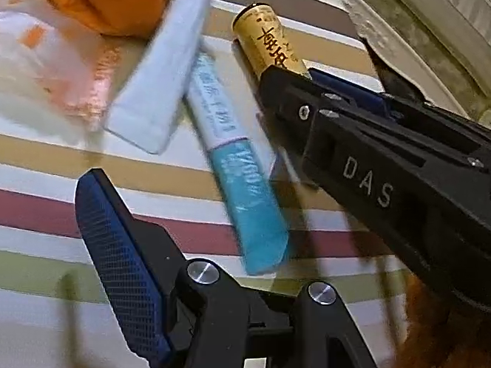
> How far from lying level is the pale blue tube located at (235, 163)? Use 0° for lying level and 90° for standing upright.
4 deg
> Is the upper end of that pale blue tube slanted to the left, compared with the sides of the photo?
yes
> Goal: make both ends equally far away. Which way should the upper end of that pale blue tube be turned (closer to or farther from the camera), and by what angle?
turn it closer to the camera by 12 deg
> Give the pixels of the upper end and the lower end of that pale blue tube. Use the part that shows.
(188, 59) and (273, 270)
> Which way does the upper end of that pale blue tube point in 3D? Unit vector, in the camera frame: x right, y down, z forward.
x=-0.40, y=-0.90, z=0.15
